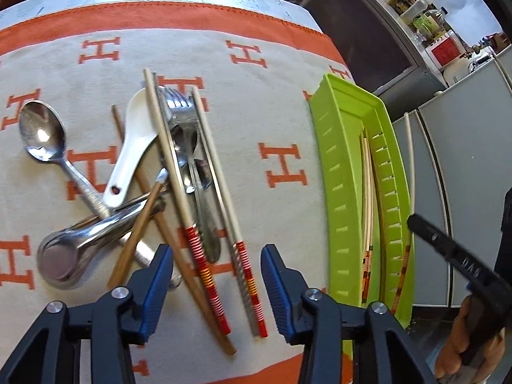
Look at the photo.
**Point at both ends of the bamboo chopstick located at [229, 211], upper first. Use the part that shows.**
[191, 86] and [265, 337]

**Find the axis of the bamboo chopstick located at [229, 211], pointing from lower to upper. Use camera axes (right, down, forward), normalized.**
(-0.30, -0.94, 0.13)

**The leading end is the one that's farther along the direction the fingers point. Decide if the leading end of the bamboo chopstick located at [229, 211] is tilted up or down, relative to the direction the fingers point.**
Up.

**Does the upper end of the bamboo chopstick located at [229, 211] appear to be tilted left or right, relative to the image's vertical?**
Left.

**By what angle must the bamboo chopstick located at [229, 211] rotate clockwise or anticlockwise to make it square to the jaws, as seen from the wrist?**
Turn it clockwise by 18 deg.

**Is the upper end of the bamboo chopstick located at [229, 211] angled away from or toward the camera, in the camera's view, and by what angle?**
Away by 7 deg.

